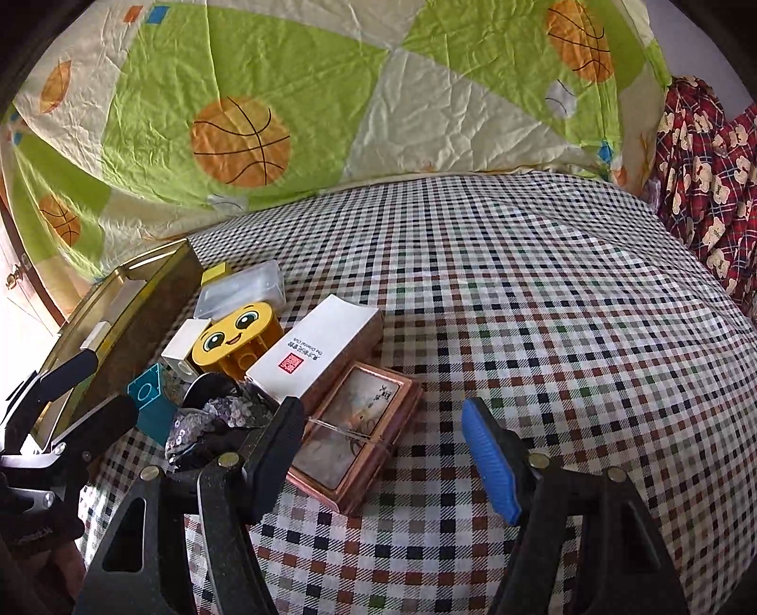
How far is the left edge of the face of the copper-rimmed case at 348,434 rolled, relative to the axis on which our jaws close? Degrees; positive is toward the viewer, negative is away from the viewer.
-9
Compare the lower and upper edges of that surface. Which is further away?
upper
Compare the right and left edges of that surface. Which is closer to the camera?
right
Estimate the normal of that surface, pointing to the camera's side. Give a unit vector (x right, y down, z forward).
(-0.17, -0.74, -0.65)
